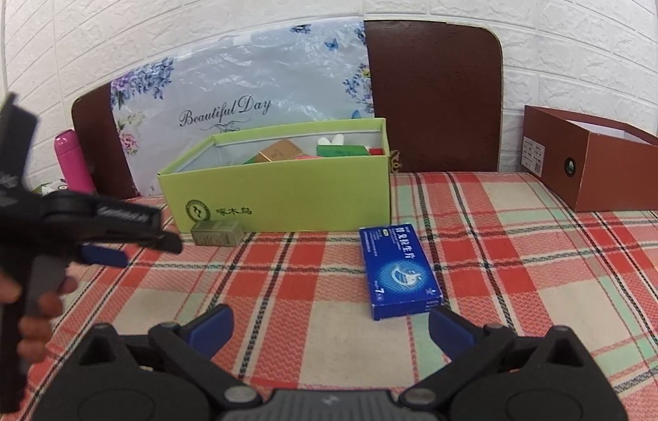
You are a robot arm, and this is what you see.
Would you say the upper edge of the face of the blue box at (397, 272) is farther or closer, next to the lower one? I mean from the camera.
Farther.
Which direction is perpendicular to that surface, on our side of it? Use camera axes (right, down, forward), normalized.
x=-0.11, y=-0.87, z=-0.48
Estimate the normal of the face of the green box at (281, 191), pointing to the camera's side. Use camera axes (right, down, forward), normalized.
x=-0.14, y=0.52, z=-0.84
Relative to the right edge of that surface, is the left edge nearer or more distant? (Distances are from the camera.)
More distant.
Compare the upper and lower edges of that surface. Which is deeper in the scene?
The lower edge.
